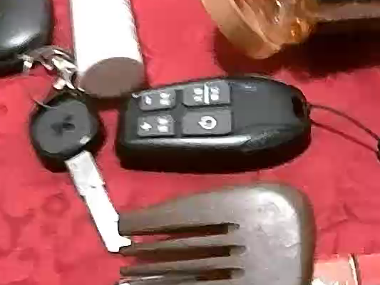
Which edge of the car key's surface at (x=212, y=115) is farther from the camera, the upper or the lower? The upper edge
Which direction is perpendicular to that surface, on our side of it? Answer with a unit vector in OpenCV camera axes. (-0.12, -0.54, -0.83)
